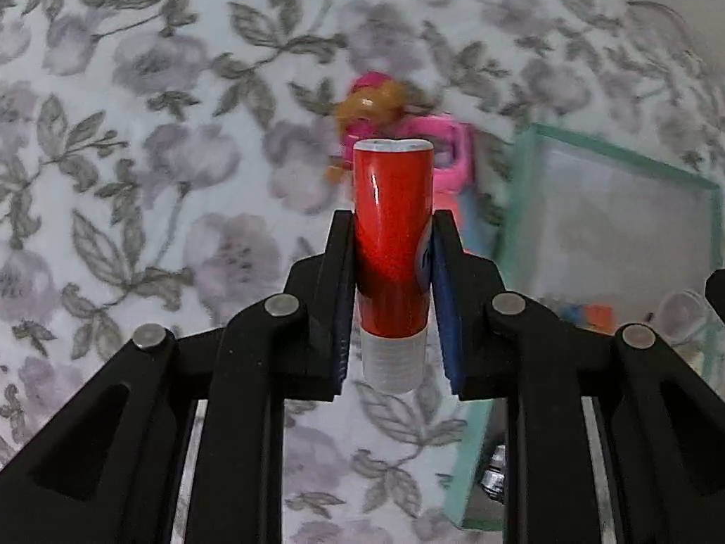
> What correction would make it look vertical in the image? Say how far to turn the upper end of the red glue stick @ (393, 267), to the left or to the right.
Turn it 1° right
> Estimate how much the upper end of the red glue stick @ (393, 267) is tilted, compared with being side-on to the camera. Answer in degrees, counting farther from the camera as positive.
-27
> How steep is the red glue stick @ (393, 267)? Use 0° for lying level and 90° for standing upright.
26°
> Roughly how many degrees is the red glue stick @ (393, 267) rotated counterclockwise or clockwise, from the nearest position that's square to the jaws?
1° CCW
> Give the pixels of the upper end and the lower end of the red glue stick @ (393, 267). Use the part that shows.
(391, 138) and (394, 393)
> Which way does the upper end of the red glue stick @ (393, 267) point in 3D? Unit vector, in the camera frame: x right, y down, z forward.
(-0.03, -0.90, -0.43)
